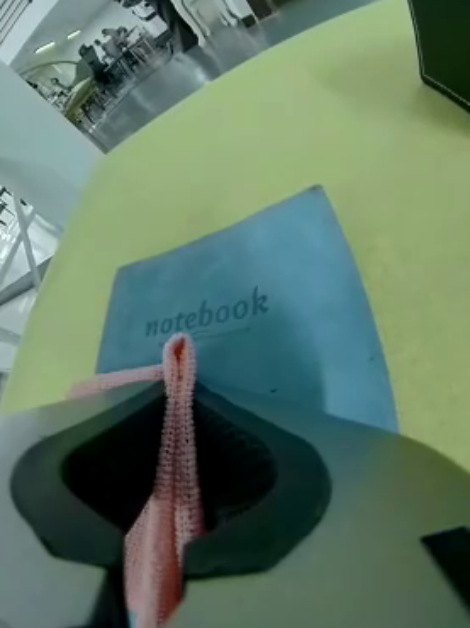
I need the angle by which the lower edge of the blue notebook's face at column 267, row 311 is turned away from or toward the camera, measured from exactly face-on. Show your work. Normal (right, down, forward): x=-0.44, y=-0.30, z=-0.84
Result: toward the camera by 19°
